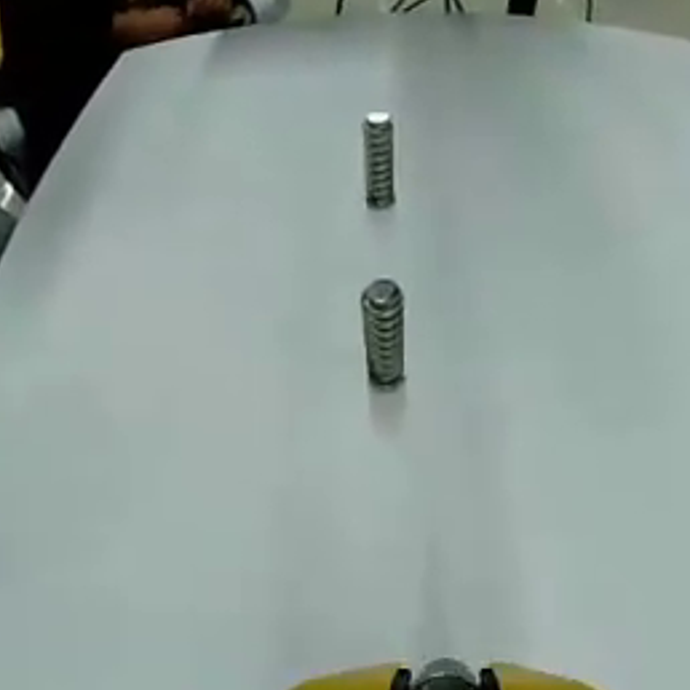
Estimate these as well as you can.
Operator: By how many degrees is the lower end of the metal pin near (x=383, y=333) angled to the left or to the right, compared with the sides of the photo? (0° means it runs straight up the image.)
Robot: to the right by 3 degrees
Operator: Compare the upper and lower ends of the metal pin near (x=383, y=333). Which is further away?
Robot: the lower end
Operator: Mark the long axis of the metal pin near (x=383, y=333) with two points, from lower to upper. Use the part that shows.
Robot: (x=386, y=386) and (x=381, y=279)
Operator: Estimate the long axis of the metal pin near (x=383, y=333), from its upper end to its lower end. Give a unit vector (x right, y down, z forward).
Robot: x=0.09, y=0.62, z=0.78
